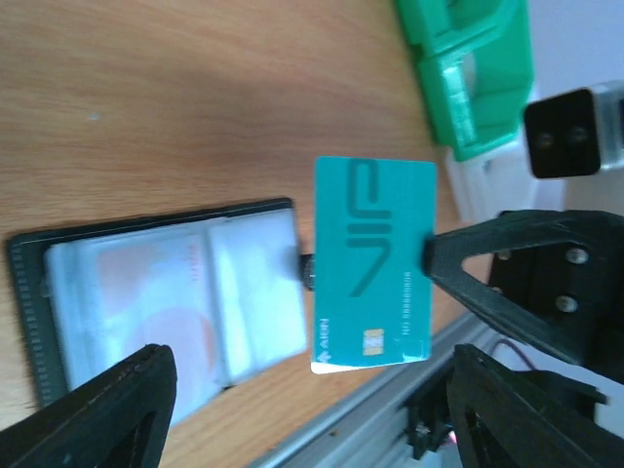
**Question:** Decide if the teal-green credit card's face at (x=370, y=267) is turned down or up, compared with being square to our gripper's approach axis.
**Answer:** up

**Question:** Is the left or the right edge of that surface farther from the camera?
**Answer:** right

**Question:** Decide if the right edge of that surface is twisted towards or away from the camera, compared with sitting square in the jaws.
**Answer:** away

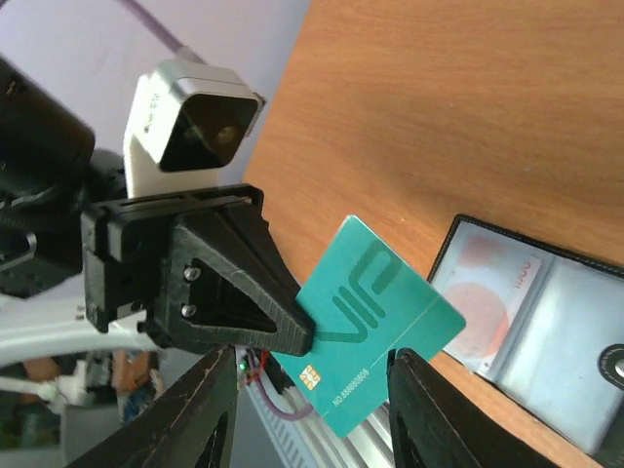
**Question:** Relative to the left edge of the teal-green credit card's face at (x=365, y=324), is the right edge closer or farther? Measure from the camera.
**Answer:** closer

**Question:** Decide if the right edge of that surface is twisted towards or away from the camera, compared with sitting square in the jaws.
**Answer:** towards

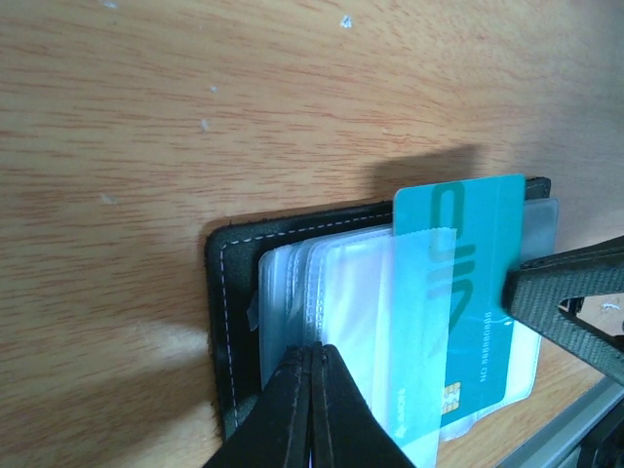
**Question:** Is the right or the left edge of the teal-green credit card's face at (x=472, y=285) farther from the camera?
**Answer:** right

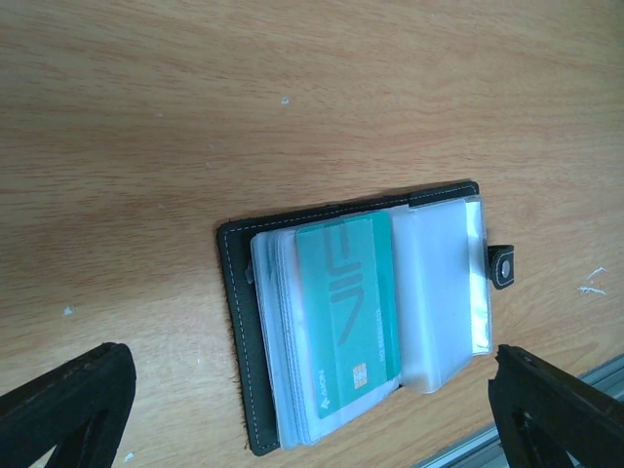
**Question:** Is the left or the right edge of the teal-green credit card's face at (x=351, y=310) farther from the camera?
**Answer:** right

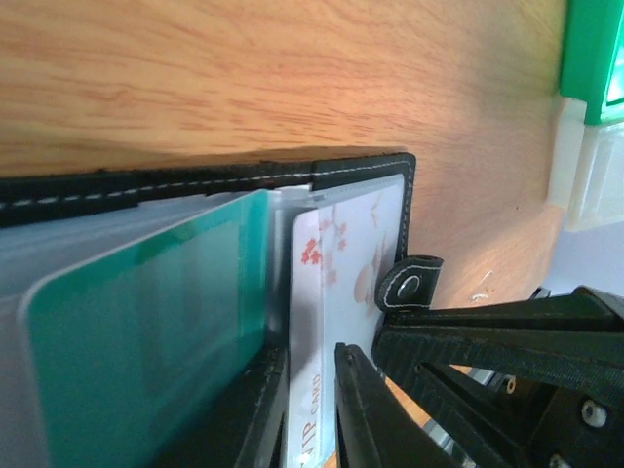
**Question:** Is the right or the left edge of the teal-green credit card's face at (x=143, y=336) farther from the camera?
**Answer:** right

